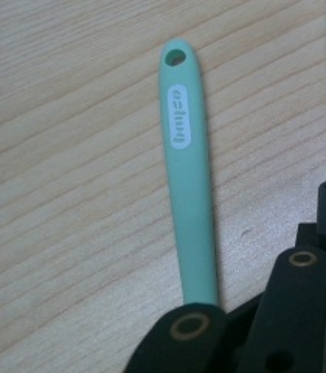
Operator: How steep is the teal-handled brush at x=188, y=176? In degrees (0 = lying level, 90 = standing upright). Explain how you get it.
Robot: Ends: upper x=177, y=39; lower x=200, y=307
Axis, lower to upper (right, down, forward): [-0.06, -0.96, 0.27]
Up: [-0.44, -0.25, -0.86]
Result: 2 deg
